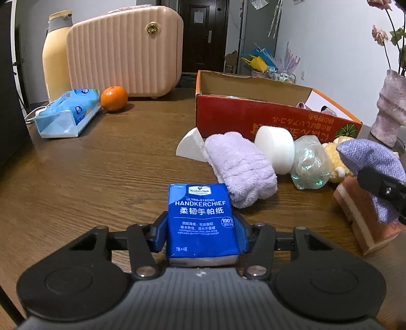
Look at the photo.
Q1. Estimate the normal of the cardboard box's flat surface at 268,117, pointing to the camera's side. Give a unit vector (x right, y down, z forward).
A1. x=0.00, y=0.66, z=-0.75

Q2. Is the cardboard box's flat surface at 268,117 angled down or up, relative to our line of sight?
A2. down

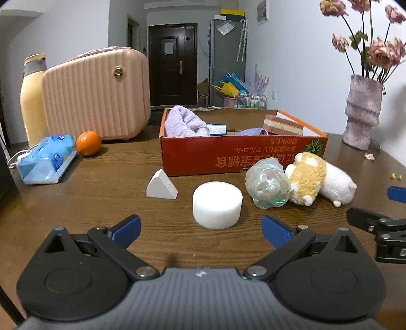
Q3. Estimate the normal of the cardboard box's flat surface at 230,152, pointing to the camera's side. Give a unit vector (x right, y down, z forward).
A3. x=0.14, y=0.52, z=-0.84

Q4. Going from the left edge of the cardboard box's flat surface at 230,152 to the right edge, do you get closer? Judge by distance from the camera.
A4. no

